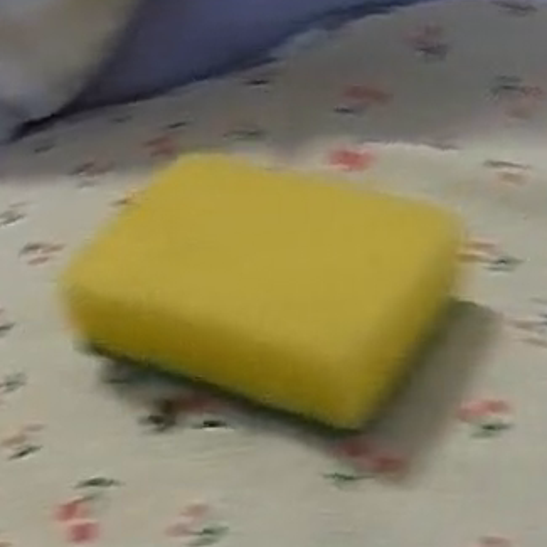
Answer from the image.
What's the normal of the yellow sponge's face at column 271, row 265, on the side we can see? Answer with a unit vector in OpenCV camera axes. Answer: (-0.17, -0.72, -0.67)
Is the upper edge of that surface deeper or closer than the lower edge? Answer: deeper
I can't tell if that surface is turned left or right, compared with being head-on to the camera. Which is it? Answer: left
